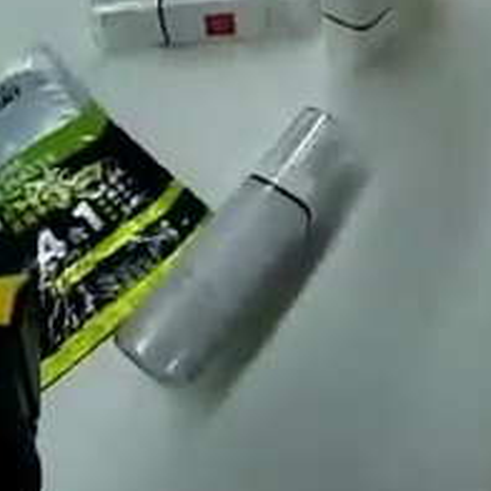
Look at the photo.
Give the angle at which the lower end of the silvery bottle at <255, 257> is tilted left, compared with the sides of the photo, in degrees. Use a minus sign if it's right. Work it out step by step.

Ends: lower <155, 380>; upper <351, 128>
Result: 38

